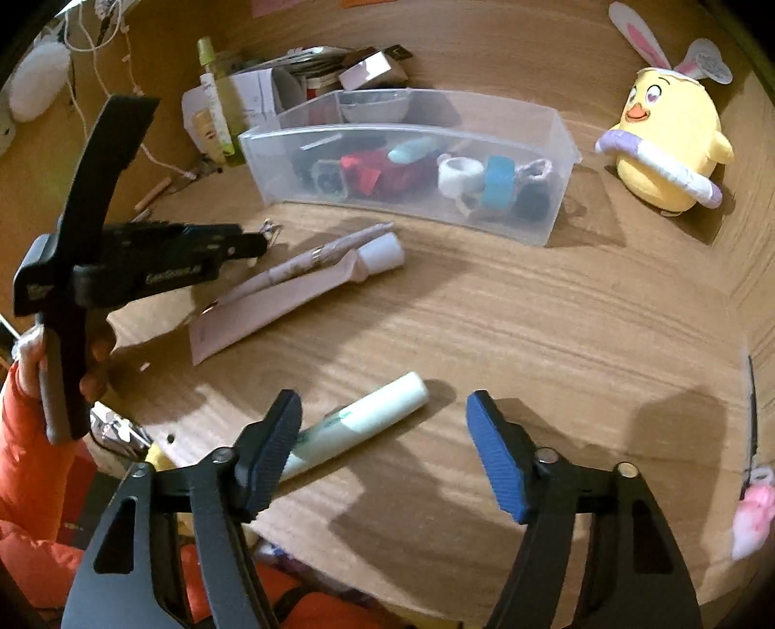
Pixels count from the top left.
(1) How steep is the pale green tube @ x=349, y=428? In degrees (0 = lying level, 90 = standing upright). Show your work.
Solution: Ends: left x=273, y=471; right x=424, y=381
Axis, right to left (right, down, forward): (-0.83, 0.49, -0.25)
Up: (-0.09, -0.62, -0.78)
Result: 2 degrees
